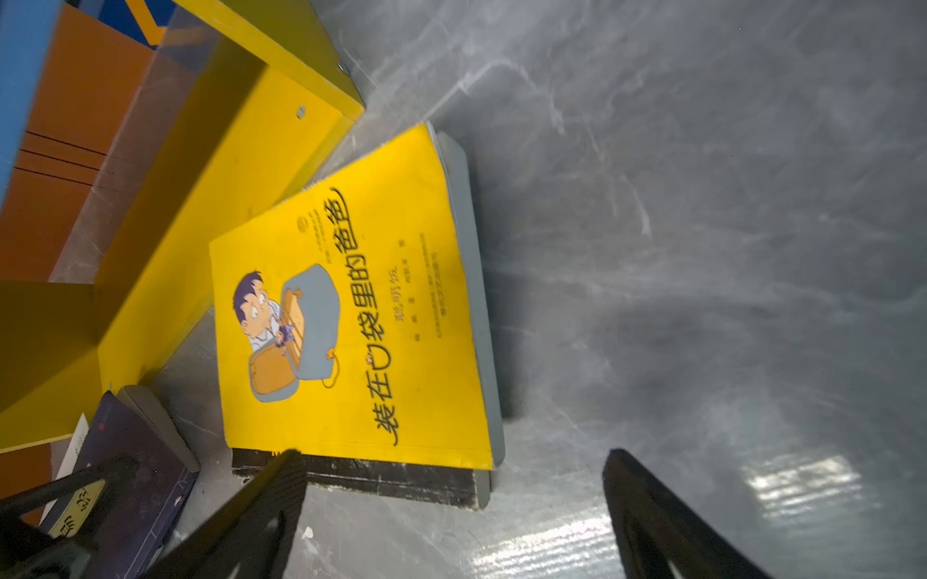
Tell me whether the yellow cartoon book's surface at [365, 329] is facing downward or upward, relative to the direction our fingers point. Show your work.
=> Normal (right, down, forward): (-0.47, 0.03, -0.88)
Fingers: (-0.04, -0.47, 0.88)
Result: up
